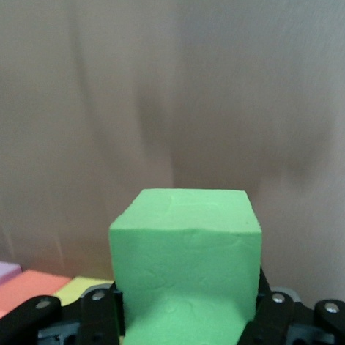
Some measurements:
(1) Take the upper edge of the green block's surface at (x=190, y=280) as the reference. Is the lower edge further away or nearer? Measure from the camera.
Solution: further away
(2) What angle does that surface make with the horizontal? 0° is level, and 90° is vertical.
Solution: 16 degrees
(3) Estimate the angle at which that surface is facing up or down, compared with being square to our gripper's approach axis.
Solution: down by 8 degrees
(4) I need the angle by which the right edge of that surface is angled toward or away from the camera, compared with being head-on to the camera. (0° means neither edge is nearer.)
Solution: toward the camera by 7 degrees
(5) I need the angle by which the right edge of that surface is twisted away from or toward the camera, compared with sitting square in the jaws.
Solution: toward the camera by 1 degree
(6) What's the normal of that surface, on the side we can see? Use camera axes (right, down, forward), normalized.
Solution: x=-0.16, y=0.23, z=-0.96
